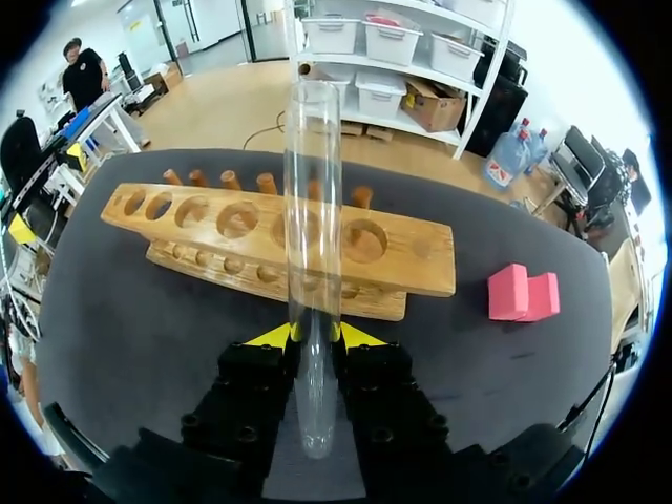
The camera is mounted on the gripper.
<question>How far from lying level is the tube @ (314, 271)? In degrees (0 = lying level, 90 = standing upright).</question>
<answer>30 degrees</answer>
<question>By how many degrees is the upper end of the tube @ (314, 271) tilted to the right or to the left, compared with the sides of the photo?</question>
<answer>to the left by 1 degree</answer>
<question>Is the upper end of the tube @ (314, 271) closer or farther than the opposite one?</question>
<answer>closer</answer>
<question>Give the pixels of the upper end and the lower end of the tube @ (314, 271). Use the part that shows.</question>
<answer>(313, 81) and (319, 458)</answer>
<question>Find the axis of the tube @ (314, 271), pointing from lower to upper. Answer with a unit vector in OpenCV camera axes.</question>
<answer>(0.00, -0.99, -0.10)</answer>
